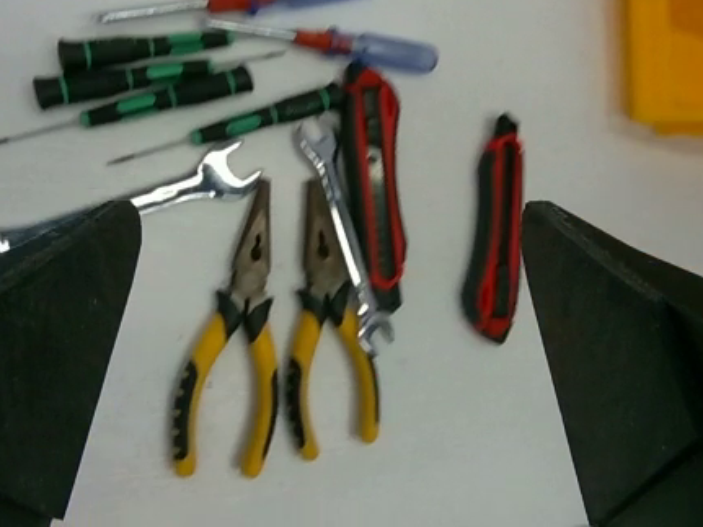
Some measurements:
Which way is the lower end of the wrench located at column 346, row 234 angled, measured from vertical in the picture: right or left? Right.
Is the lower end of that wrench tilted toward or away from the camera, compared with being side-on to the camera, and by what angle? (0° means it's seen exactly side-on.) 2° away from the camera.
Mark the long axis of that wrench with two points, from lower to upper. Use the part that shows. column 381, row 353 and column 312, row 120
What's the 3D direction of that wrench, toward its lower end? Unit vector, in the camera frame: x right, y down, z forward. x=0.29, y=0.95, z=0.07
